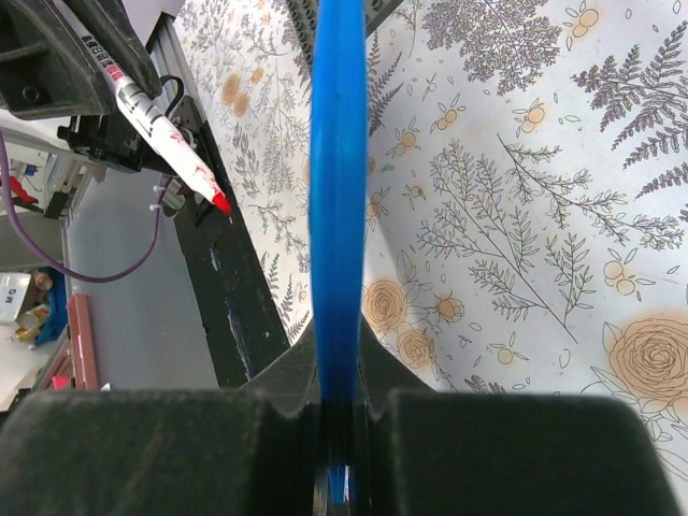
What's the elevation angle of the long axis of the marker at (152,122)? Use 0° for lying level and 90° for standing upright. 17°
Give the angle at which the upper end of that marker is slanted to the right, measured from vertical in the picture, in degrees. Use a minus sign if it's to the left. -39
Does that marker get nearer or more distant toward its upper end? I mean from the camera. more distant
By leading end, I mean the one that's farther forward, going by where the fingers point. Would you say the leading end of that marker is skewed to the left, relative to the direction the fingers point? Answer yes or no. yes
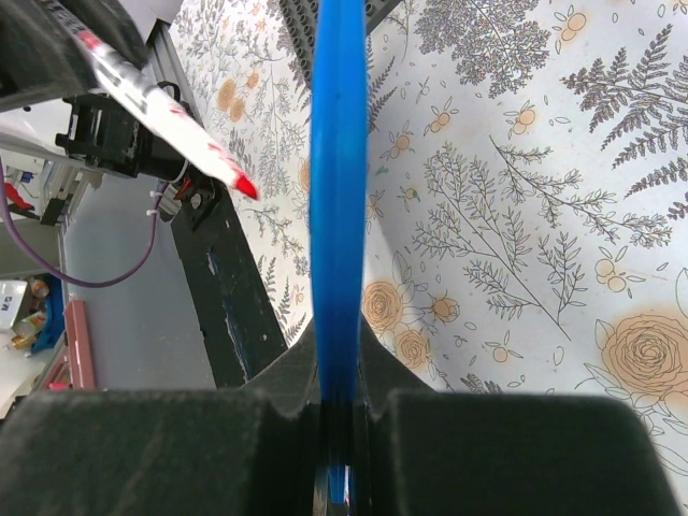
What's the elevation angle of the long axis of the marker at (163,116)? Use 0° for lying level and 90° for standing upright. 21°
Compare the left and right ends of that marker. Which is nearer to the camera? the right end
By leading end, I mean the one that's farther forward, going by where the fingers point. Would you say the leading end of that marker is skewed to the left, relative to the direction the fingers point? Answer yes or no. yes
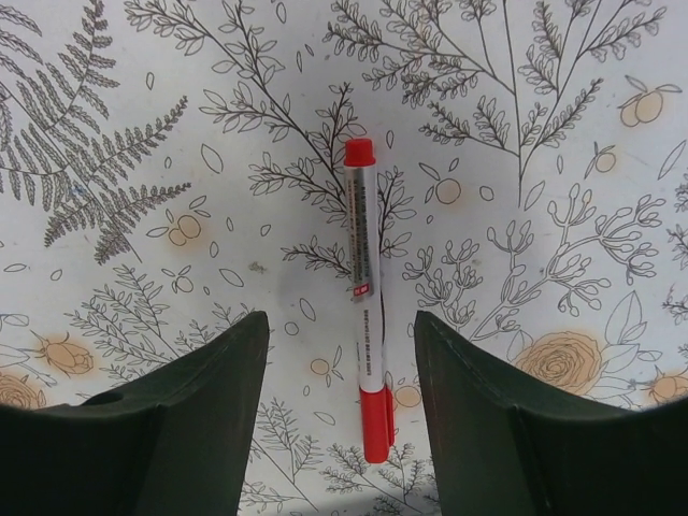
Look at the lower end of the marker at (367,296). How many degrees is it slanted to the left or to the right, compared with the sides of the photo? 4° to the right
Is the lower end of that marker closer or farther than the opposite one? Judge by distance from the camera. farther
